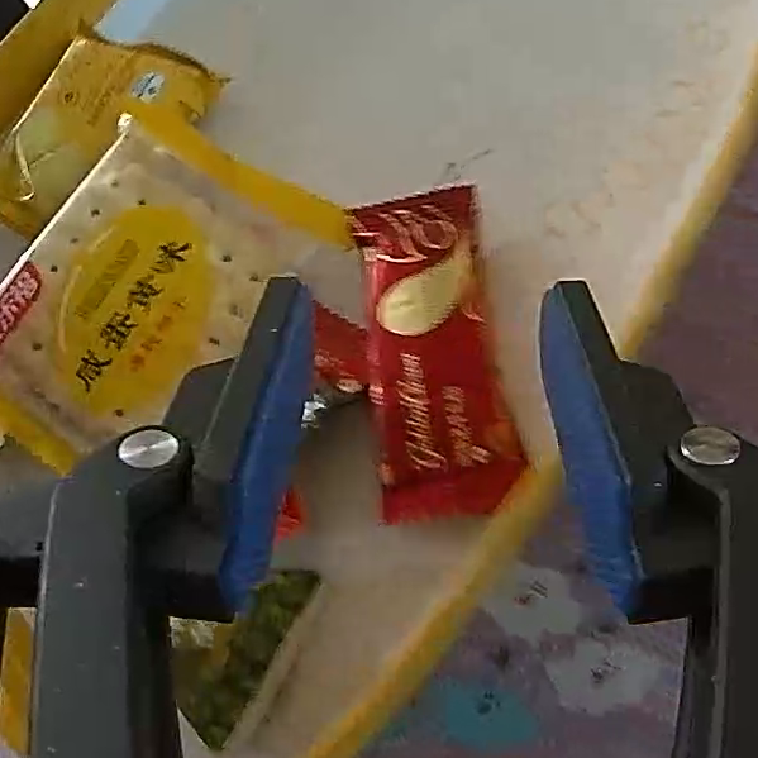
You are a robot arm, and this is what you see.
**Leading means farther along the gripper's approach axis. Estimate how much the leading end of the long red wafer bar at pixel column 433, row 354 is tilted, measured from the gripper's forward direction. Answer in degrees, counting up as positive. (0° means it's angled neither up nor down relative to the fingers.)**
36

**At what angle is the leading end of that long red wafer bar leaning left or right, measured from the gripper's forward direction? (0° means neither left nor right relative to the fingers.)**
left by 6°

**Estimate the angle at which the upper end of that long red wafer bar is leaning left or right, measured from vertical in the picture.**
left by 6°

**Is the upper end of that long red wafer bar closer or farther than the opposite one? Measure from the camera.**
farther

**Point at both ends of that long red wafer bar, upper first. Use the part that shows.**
column 416, row 190 and column 450, row 517

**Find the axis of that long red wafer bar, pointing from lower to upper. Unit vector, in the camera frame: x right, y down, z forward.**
[-0.06, -0.95, 0.32]

